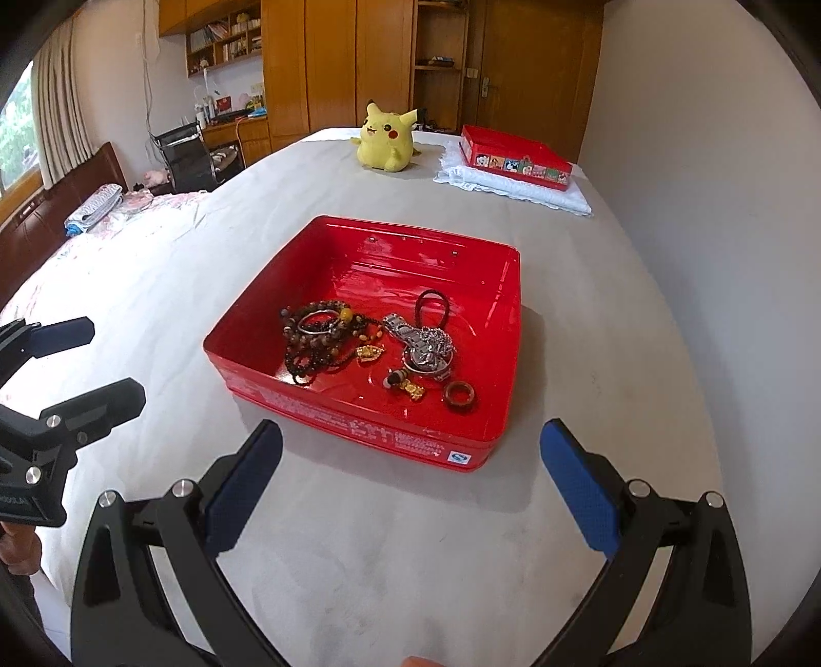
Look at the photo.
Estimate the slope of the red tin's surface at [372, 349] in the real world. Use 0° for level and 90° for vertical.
0°
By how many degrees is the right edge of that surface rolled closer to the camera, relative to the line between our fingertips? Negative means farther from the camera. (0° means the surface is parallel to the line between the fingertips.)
-2
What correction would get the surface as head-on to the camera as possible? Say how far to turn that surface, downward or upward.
Turn it 38° downward
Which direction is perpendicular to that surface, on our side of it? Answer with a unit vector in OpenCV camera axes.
(0.04, -0.66, -0.75)
